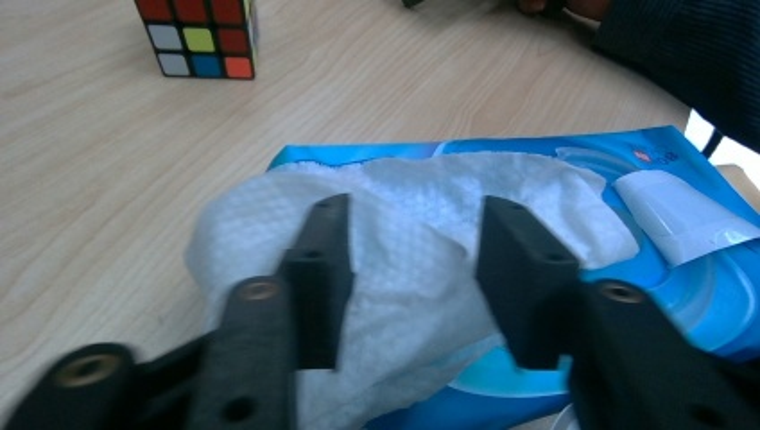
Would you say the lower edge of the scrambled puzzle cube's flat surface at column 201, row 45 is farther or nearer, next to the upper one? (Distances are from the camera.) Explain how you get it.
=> Normal (right, down, forward): x=0.12, y=0.85, z=-0.51
Result: farther
